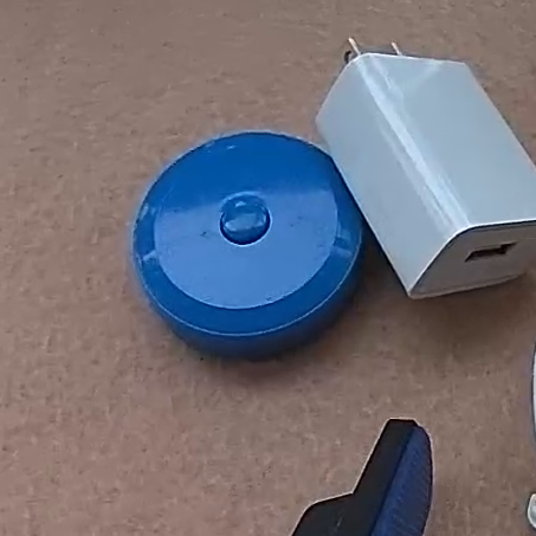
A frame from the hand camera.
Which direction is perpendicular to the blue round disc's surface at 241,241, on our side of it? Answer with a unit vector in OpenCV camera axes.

(-0.15, -0.46, -0.88)

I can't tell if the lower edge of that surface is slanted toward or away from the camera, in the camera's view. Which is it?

toward

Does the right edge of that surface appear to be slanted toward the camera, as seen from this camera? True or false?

true

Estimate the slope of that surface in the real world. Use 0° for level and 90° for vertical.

2 deg

